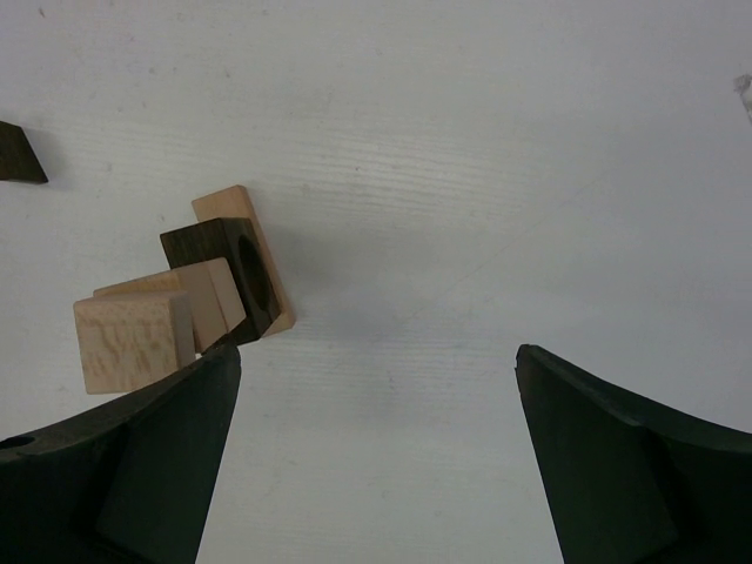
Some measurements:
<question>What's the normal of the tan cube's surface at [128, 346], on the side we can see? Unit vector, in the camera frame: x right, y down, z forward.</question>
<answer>x=0.01, y=0.10, z=-1.00</answer>
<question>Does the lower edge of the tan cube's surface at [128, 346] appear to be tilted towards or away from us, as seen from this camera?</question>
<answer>Away from us</answer>
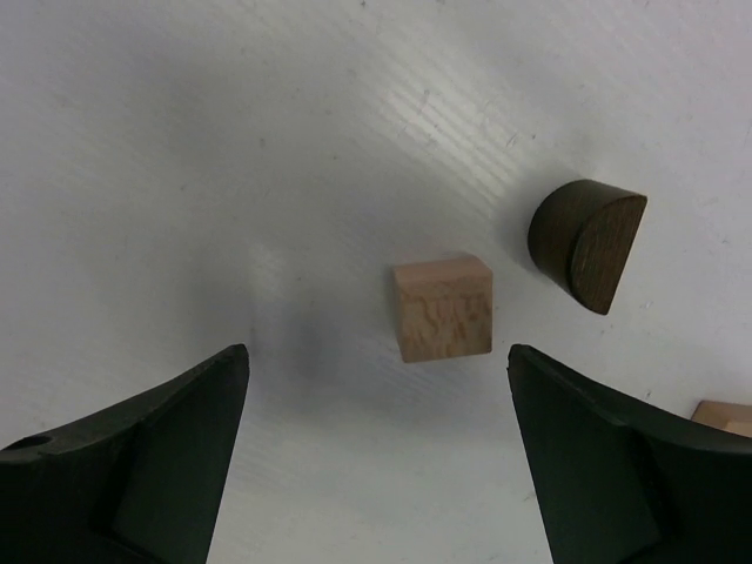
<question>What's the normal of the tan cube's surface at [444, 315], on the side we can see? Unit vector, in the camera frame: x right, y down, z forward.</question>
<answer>x=0.05, y=0.36, z=-0.93</answer>
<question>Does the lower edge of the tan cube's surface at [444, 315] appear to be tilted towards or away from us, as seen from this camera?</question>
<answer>Away from us</answer>
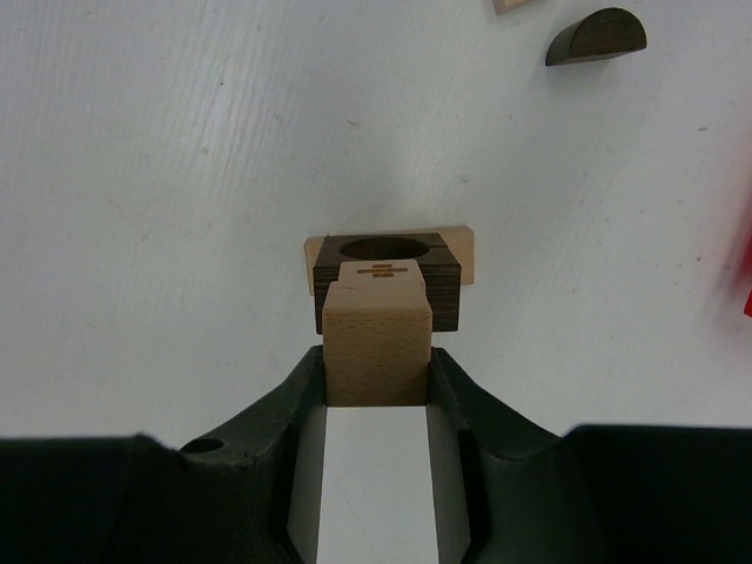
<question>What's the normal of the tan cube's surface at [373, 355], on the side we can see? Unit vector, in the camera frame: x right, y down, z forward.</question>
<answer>x=-0.01, y=0.24, z=-0.97</answer>
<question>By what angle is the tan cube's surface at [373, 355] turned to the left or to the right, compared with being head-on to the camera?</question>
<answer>To the left by 1 degree</answer>
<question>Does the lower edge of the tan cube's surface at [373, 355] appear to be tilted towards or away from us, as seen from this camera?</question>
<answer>Away from us</answer>
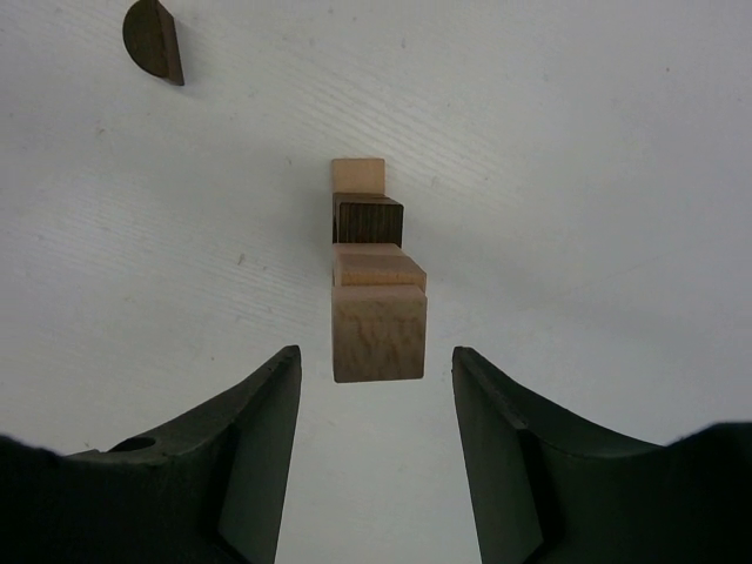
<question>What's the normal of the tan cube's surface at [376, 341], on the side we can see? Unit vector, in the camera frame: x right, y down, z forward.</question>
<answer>x=0.12, y=0.24, z=-0.96</answer>
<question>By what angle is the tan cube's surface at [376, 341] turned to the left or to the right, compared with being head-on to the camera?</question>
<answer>To the right by 7 degrees</answer>
